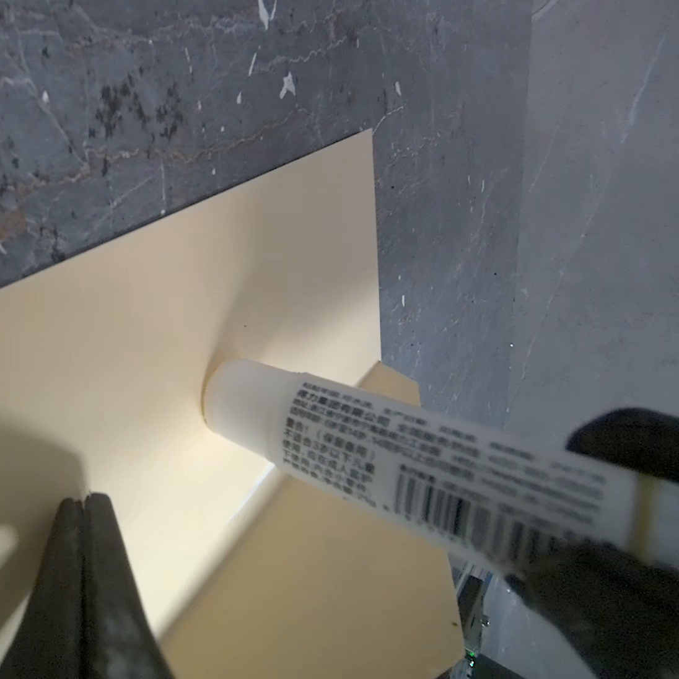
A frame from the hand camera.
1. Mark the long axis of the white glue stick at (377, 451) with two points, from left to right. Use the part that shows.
(206, 383) and (678, 570)
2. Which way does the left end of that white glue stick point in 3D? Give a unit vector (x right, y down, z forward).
x=-0.92, y=-0.20, z=0.34
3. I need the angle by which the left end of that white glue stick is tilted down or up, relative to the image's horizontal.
up by 22°
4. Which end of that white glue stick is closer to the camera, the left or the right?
right
